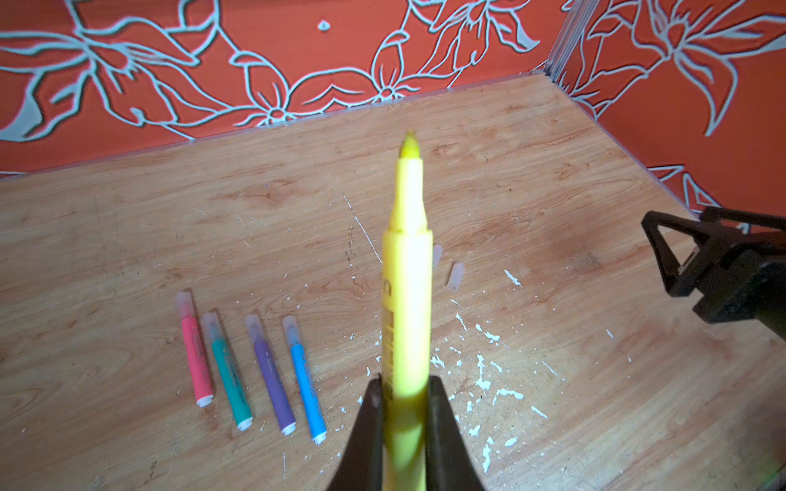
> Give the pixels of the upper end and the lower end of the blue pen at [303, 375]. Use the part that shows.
[288, 316] and [321, 443]
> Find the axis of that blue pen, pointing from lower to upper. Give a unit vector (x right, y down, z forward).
x=-0.42, y=-0.80, z=0.43
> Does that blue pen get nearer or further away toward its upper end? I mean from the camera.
Further away.
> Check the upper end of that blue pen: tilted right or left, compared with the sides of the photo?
Left.
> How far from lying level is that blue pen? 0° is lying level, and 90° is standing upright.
0°.
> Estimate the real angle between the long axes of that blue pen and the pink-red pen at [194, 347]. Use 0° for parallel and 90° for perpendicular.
6°.
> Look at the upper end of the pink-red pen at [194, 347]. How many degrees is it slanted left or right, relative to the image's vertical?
Left by 12°.
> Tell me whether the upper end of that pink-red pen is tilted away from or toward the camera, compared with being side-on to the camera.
Away.
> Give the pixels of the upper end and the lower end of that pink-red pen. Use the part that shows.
[182, 291] and [206, 405]
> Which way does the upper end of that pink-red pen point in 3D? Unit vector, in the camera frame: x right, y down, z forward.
x=-0.51, y=-0.75, z=0.42
